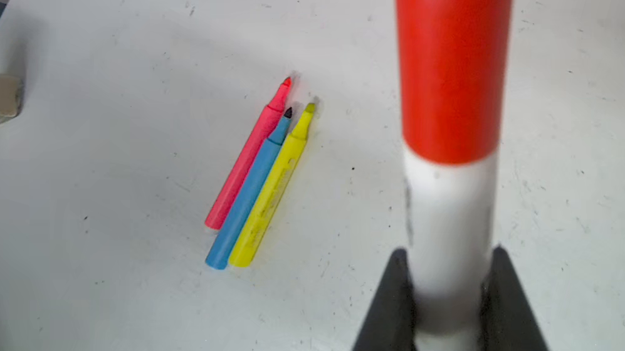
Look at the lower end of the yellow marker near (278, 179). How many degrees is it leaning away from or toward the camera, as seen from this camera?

Away by 18 deg

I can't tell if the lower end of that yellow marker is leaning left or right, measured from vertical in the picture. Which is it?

Left

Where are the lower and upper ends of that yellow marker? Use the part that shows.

(236, 267) and (313, 103)

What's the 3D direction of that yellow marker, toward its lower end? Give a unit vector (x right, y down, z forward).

[-0.40, 0.88, 0.27]

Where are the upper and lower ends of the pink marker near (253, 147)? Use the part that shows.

(291, 78) and (209, 227)

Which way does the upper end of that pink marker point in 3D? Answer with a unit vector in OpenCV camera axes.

[0.45, -0.86, -0.26]

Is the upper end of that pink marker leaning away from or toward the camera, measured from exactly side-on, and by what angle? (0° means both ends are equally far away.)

Toward by 15 deg

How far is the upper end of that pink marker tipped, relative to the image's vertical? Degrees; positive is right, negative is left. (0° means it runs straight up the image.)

29

